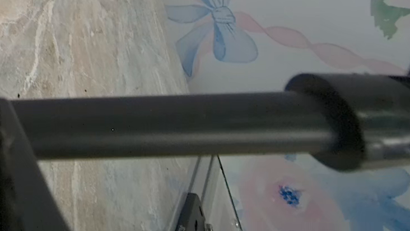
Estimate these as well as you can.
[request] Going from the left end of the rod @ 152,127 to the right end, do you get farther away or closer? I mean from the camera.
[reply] Farther away
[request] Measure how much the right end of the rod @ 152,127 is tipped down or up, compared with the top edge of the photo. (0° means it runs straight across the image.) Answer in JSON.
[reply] {"direction": "up", "degrees": 2}
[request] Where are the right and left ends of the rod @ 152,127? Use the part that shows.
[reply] 331,120 and 13,133
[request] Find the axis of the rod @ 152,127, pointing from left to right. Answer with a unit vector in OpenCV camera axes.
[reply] (0.84, -0.15, 0.52)
